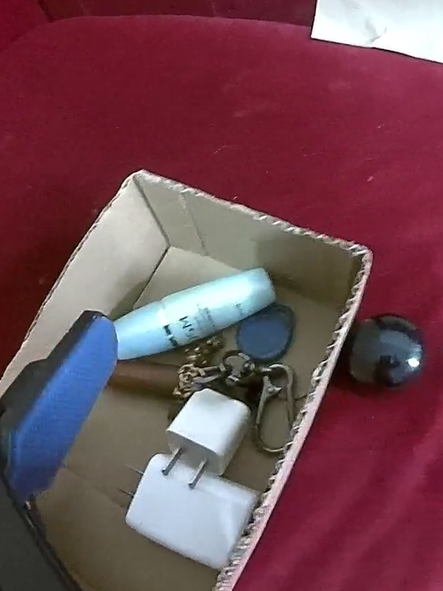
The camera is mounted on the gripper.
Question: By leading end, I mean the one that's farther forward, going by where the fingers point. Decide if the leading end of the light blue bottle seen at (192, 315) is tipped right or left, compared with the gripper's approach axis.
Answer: Right.

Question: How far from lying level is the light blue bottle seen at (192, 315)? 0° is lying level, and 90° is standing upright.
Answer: 4°.

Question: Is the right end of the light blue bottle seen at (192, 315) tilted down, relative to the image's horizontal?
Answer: Nope.

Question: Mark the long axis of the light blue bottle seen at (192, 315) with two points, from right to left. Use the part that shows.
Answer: (272, 281) and (113, 347)

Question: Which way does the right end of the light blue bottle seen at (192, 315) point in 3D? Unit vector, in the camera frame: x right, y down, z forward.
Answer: x=0.92, y=-0.40, z=0.02

